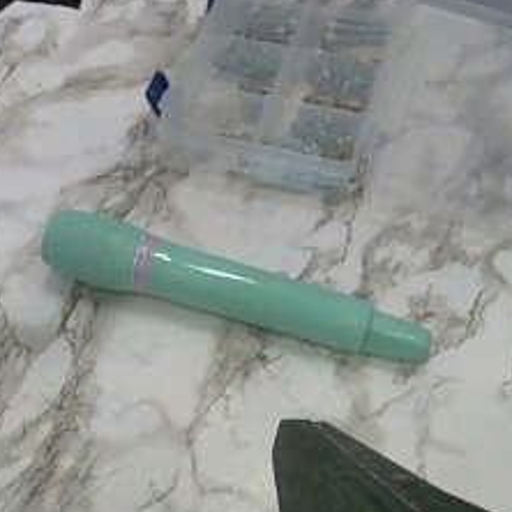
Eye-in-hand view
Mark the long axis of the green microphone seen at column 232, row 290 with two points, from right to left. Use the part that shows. column 432, row 351 and column 44, row 234
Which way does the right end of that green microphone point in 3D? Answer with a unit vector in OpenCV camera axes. [0.96, 0.29, -0.07]
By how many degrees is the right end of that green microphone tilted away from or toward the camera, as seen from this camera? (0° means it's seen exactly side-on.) toward by 5°
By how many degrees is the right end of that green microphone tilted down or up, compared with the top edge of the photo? down by 17°
